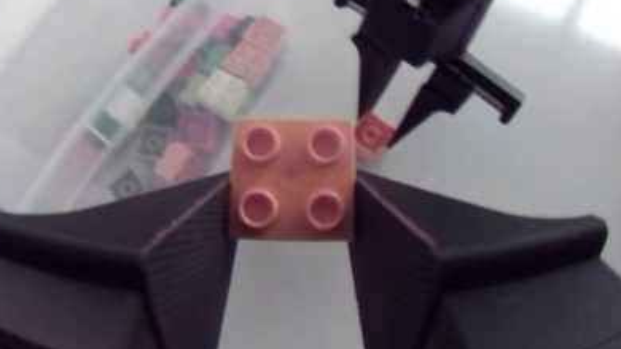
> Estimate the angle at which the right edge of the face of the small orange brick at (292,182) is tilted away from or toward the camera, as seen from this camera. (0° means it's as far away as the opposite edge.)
0°.
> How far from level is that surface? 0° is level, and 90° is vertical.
19°.
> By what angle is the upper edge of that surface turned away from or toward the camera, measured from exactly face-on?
0°.
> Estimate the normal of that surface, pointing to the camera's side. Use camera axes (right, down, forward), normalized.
[0.04, -0.02, -1.00]
